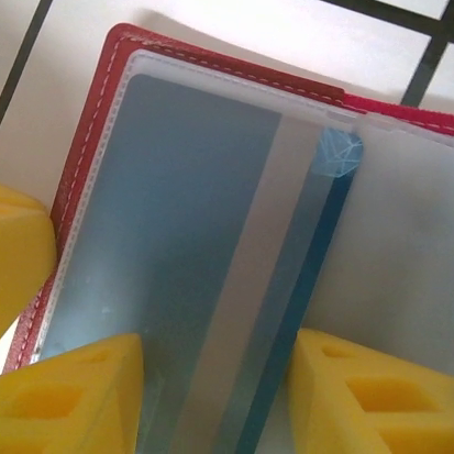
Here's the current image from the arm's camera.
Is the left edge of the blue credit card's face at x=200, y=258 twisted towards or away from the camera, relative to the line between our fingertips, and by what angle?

12 degrees away from the camera

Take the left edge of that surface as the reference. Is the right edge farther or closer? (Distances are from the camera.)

Closer

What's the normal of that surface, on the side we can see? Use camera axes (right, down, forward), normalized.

x=-0.18, y=0.03, z=-0.98

